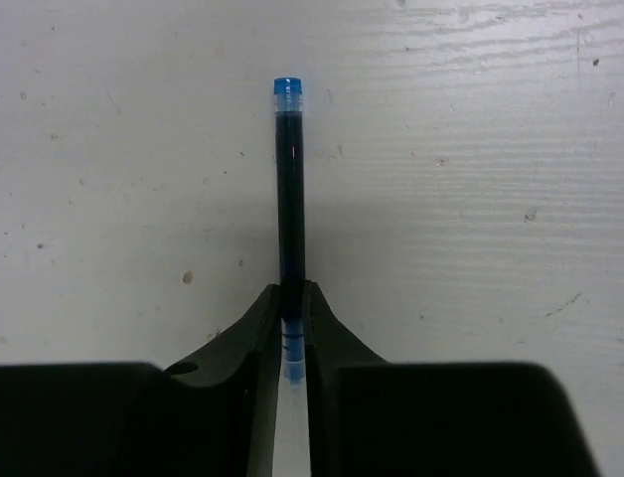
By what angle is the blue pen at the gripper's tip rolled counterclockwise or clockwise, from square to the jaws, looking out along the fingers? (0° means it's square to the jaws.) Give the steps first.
Ends: upper (287,77); lower (295,384)
Axis, lower to upper (right, down, forward): x=-0.01, y=-0.99, z=-0.17
Fingers: x=-0.01, y=-0.76, z=0.65
Result: 0 degrees.
